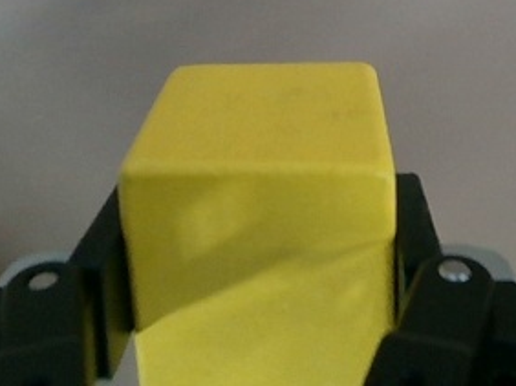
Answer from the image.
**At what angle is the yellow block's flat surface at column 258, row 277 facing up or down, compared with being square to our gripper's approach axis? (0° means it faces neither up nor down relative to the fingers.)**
4 degrees down

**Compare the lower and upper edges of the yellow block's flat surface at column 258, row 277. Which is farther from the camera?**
The lower edge

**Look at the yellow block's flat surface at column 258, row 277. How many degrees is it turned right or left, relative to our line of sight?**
6 degrees left

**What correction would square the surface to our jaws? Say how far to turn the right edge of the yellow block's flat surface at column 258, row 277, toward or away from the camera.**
Turn it 2 degrees away from the camera

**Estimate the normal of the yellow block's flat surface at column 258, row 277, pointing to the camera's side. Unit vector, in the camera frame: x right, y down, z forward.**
[-0.10, 0.49, -0.87]

